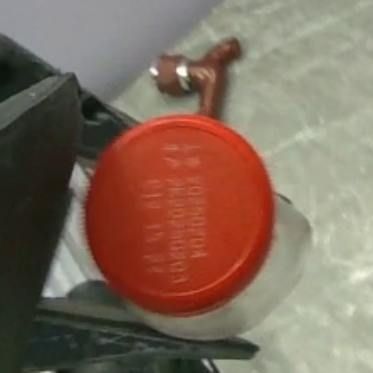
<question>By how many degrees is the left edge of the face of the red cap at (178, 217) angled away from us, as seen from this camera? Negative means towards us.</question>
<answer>11</answer>
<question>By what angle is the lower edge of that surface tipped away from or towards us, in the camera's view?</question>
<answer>5° towards us</answer>
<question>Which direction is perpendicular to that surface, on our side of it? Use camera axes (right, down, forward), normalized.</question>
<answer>[-0.18, -0.13, -0.97]</answer>
